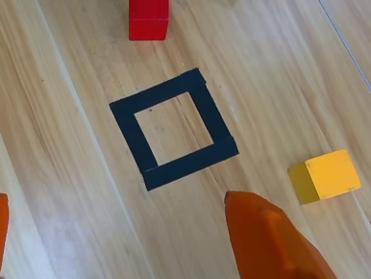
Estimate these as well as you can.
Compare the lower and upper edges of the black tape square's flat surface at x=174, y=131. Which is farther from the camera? upper
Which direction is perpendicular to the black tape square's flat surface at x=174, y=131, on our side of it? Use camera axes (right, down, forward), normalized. x=0.16, y=-0.26, z=-0.95
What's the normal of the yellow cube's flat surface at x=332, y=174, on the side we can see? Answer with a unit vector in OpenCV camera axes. x=0.13, y=-0.30, z=-0.94
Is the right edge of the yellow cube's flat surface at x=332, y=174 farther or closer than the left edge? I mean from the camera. farther
